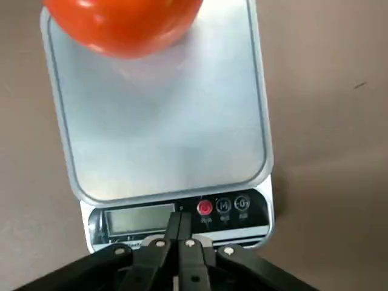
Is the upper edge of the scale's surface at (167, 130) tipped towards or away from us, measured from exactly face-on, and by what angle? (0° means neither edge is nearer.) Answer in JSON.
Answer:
{"direction": "none", "degrees": 0}
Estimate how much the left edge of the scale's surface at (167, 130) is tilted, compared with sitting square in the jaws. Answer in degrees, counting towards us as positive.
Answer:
2
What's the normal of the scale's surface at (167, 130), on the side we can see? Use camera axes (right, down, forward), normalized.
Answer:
(0.01, 0.06, -1.00)
